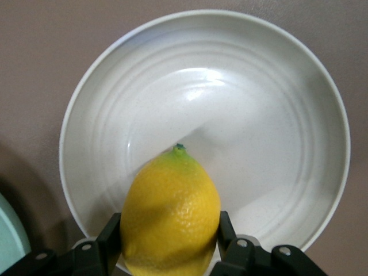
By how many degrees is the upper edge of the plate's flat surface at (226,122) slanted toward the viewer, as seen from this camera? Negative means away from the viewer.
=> 4
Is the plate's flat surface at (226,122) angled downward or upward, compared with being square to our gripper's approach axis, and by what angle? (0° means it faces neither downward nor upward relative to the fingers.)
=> down by 2°
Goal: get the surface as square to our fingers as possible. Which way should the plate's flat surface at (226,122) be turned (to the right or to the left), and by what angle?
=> turn it left by 2°
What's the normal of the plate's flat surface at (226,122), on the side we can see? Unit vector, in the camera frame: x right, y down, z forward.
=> [0.05, 0.14, -0.99]
